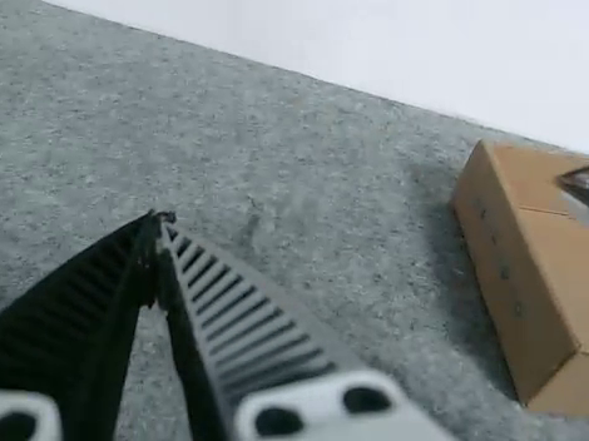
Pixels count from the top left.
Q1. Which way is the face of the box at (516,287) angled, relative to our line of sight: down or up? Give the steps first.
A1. Normal (right, down, forward): [-0.97, -0.18, -0.16]
Result: Up

